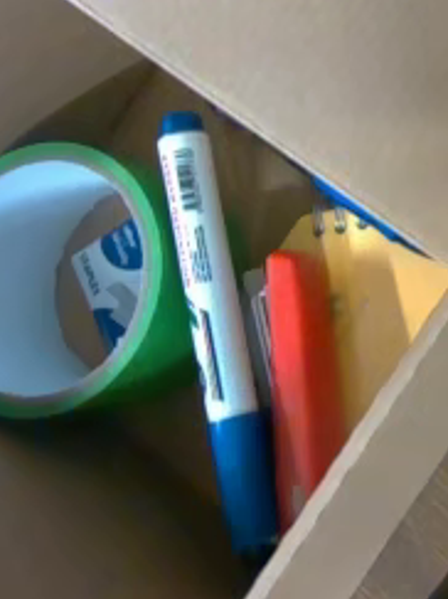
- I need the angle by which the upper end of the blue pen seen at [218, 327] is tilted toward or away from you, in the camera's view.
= 4 degrees away
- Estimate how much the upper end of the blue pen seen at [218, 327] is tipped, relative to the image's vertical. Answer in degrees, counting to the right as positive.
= -11
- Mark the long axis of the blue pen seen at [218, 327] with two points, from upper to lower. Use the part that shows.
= [178, 112] and [261, 555]
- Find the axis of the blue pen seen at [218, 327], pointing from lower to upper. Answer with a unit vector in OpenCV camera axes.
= x=-0.20, y=-0.98, z=0.09
